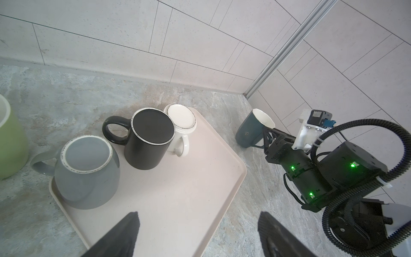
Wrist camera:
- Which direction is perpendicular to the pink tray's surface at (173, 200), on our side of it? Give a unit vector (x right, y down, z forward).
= (0.49, -0.59, -0.64)
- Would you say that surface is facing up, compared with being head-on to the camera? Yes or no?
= Yes
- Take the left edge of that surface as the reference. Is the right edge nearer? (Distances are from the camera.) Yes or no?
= No
